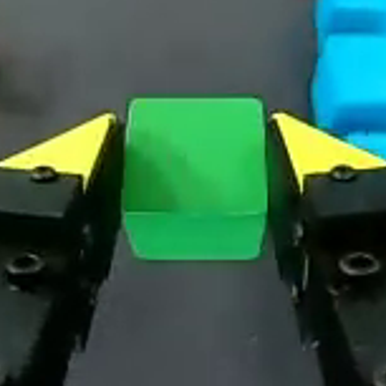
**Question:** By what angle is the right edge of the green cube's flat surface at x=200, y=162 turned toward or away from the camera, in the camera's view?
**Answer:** toward the camera by 1 degree

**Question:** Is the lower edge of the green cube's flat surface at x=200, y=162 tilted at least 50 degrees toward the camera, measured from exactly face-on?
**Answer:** nope

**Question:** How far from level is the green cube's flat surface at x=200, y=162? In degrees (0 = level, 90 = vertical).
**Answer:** 3 degrees

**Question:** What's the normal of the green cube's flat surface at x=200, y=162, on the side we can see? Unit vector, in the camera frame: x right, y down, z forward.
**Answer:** (-0.03, -0.43, -0.90)

